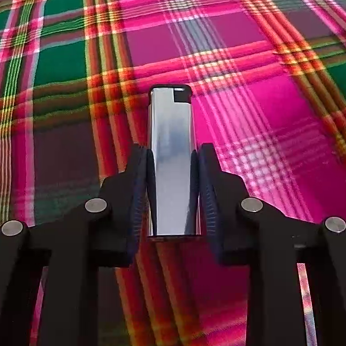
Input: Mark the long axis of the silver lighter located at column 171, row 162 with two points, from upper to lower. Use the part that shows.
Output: column 170, row 84 and column 173, row 239
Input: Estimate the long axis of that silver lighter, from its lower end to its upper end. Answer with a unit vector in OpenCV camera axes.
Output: (-0.02, -0.93, 0.37)
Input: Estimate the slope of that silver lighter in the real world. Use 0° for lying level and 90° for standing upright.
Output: 0 deg.
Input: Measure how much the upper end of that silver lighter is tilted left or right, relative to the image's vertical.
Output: Left by 1 deg.
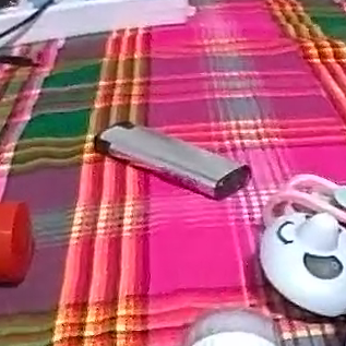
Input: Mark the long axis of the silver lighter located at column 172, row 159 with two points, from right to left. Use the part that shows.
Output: column 246, row 188 and column 97, row 132
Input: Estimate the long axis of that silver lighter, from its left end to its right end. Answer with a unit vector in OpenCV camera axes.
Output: (0.73, 0.30, -0.61)
